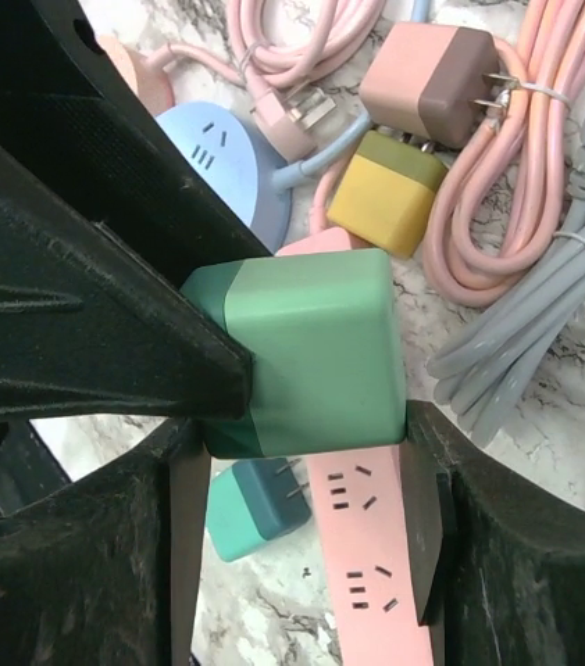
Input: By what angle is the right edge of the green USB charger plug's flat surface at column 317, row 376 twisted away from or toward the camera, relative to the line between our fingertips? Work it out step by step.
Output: Normal (right, down, forward): x=-0.08, y=0.48, z=-0.87
Line between the fingertips: x=1.00, y=-0.01, z=-0.06
Result: 1 degree toward the camera
